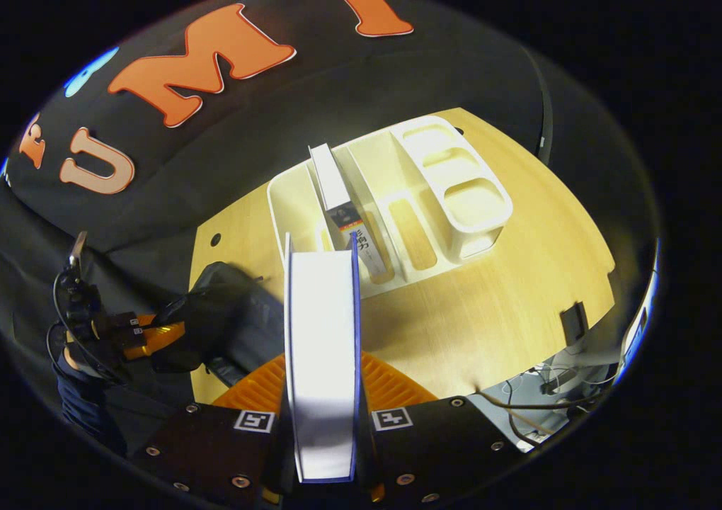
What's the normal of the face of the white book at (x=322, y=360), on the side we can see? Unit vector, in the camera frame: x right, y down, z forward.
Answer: (0.07, -0.40, -0.91)
